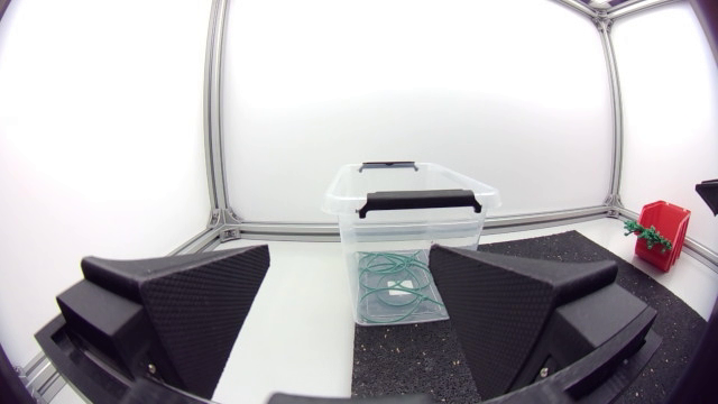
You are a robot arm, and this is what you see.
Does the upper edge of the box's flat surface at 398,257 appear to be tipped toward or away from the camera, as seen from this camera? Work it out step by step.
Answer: Normal (right, down, forward): [-0.01, 0.41, -0.91]
Result: toward
